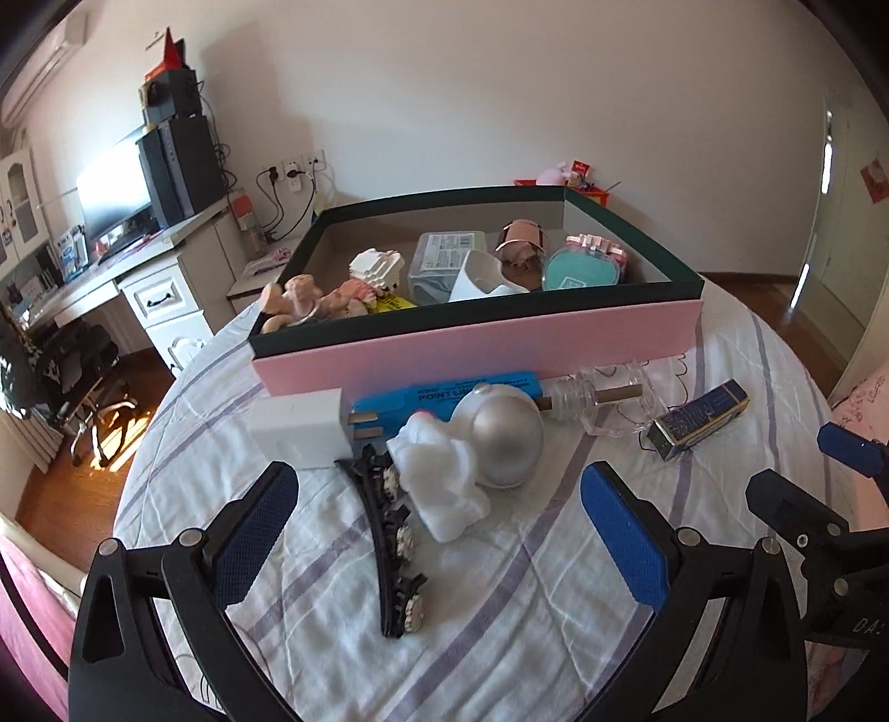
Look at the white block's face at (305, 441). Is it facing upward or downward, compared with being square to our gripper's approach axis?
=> downward
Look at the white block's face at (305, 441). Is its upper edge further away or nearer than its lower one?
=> nearer
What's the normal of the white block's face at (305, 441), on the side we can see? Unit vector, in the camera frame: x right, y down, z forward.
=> (0.11, 0.57, -0.81)
